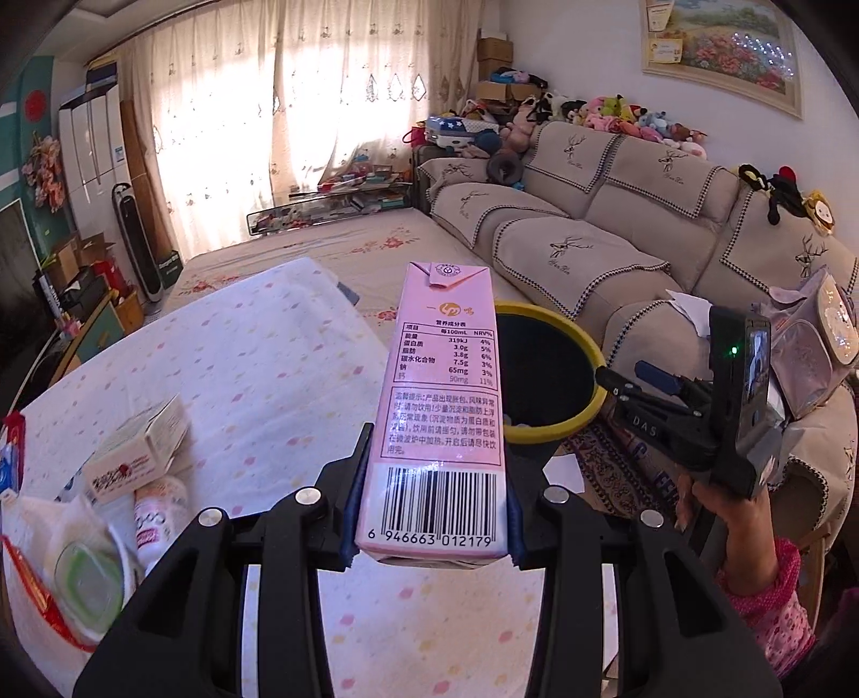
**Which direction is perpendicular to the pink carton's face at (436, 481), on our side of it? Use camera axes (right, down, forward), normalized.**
x=-0.01, y=-0.68, z=-0.73

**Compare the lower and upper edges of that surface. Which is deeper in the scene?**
The upper edge

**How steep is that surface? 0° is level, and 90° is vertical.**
6°

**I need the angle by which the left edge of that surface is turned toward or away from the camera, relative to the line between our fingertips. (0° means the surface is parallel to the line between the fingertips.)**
2° away from the camera

